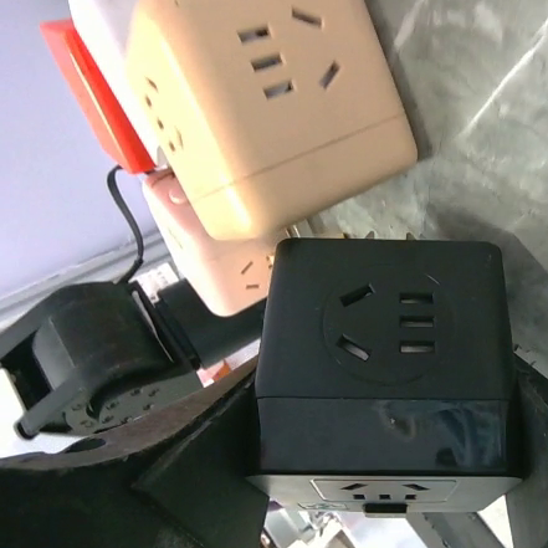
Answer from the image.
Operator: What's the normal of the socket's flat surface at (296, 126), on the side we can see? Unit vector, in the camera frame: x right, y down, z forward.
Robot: x=0.30, y=0.08, z=-0.95
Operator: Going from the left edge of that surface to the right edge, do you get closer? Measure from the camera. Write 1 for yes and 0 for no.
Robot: 0
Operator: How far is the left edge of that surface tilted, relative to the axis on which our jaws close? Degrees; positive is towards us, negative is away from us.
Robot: 33
